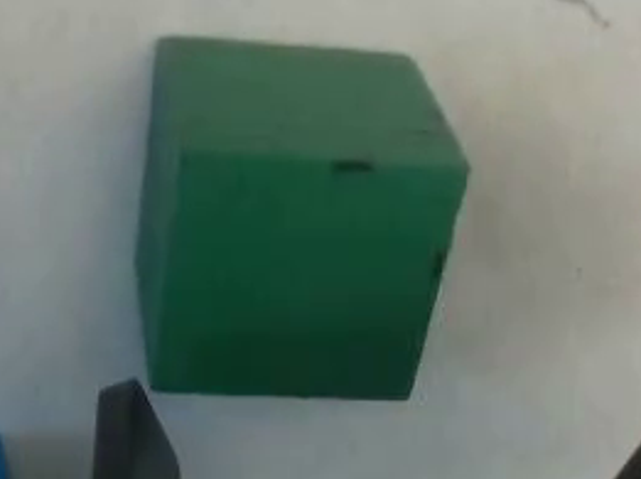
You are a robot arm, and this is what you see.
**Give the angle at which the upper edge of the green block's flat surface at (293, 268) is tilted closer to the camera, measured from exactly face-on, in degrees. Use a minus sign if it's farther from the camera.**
30

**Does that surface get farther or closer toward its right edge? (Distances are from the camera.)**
Farther

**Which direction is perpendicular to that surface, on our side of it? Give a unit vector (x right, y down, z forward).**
(0.17, 0.49, -0.86)

